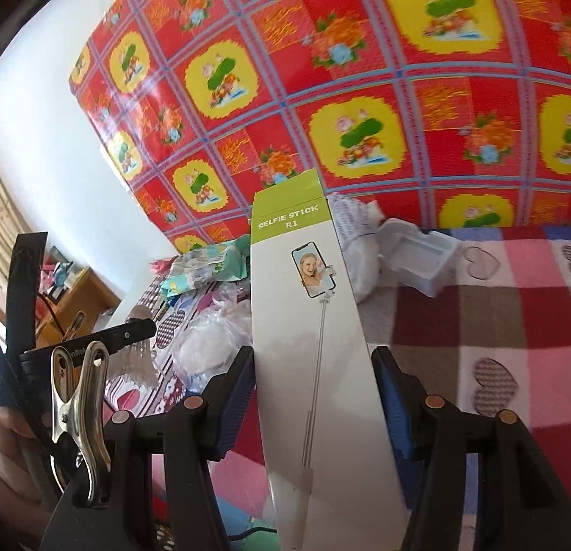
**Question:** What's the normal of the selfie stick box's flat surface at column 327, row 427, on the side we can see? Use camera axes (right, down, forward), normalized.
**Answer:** [-0.34, -0.62, -0.71]

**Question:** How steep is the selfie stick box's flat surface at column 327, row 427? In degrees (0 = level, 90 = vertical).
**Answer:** 9 degrees.

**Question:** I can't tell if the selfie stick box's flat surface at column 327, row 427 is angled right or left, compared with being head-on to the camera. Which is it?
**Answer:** Left.

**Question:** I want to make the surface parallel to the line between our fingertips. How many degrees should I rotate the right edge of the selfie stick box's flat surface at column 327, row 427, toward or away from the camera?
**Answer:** Turn it away from the camera by 15 degrees.

